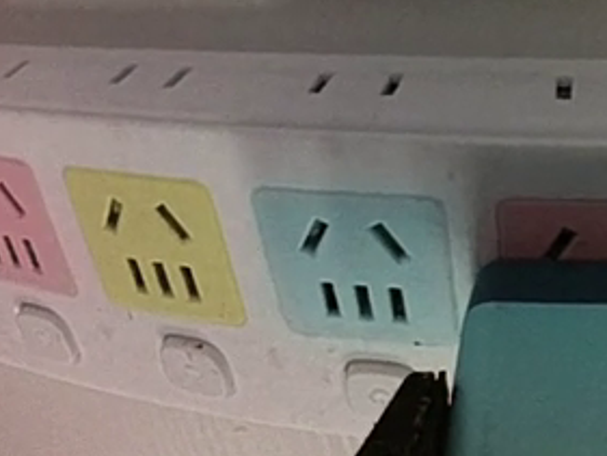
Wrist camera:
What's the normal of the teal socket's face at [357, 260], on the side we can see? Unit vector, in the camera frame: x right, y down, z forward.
[-0.31, 0.57, -0.76]

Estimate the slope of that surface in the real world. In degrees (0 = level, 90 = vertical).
2°

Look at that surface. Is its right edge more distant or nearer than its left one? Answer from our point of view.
nearer

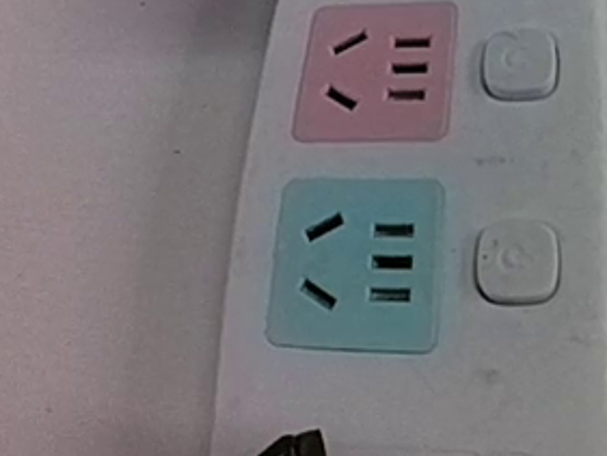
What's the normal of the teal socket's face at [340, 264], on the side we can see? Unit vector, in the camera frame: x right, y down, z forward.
[-0.36, -0.30, -0.88]

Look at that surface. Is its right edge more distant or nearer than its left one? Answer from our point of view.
nearer

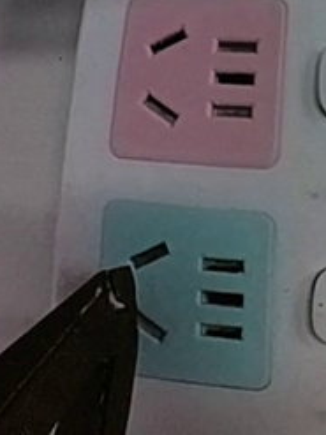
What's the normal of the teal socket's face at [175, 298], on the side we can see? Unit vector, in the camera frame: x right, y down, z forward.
[-0.31, 0.01, -0.95]

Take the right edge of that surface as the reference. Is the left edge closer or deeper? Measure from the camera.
deeper

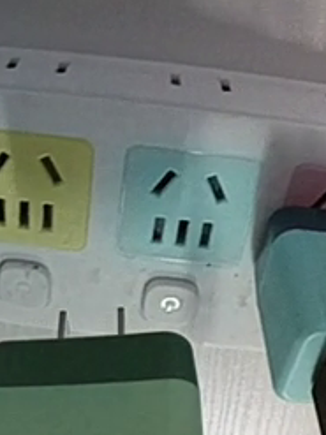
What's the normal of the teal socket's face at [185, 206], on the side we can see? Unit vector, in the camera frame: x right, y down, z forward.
[-0.01, 0.54, -0.84]

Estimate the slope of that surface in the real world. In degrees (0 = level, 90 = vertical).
1°

